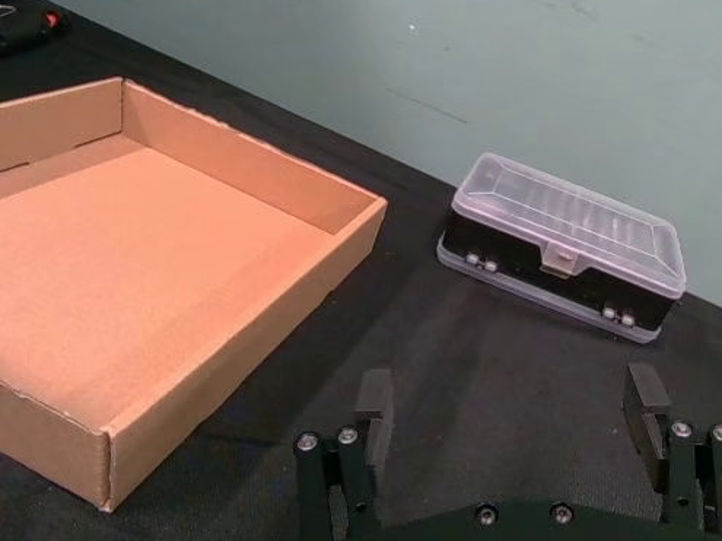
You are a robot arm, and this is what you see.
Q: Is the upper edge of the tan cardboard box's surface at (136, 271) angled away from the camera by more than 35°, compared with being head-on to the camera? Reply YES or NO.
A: YES
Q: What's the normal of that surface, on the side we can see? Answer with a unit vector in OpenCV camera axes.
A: [0.22, -0.77, -0.60]
